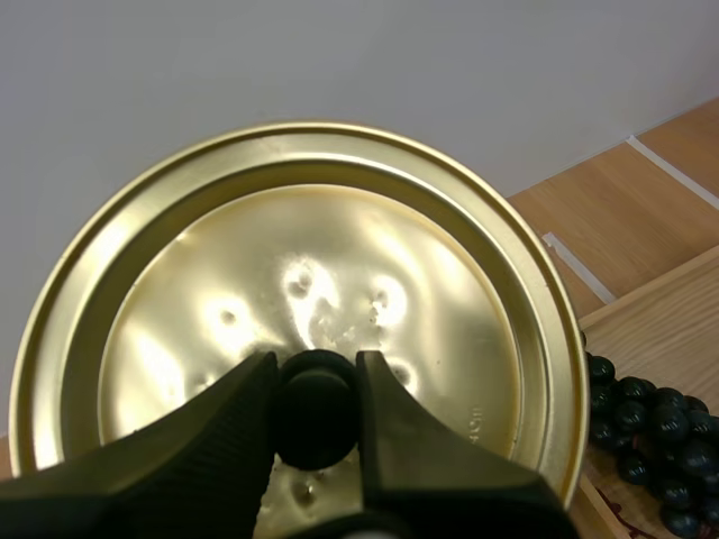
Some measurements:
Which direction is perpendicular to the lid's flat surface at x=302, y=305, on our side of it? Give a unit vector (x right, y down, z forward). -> [0.05, -0.15, -0.99]
